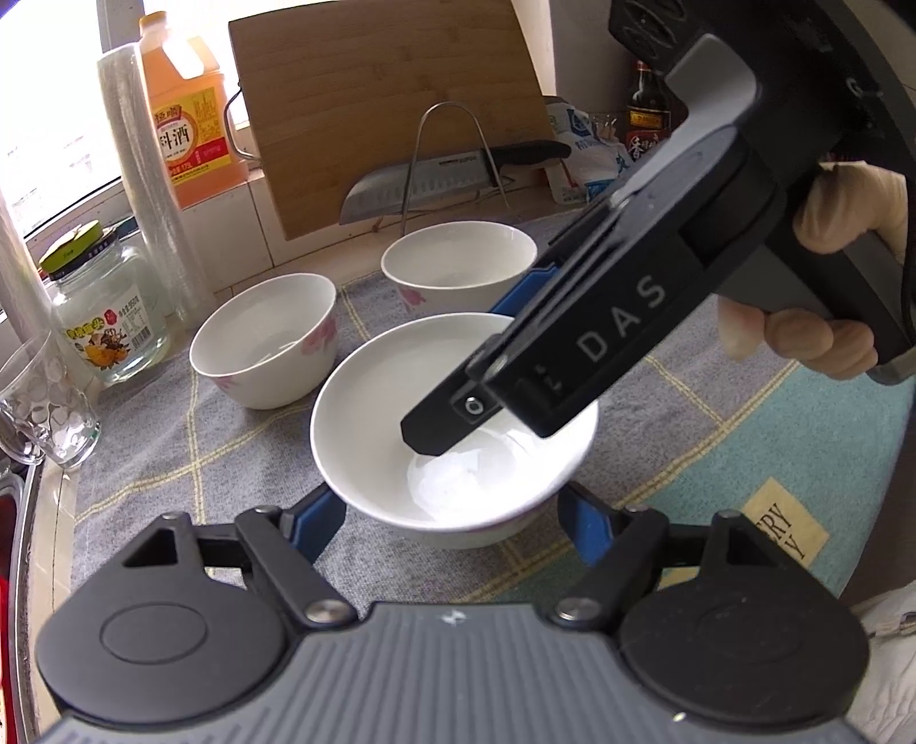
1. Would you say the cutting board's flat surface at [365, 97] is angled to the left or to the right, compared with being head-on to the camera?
to the right
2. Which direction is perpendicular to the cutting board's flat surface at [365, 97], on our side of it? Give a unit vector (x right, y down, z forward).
x=0.50, y=0.24, z=-0.83
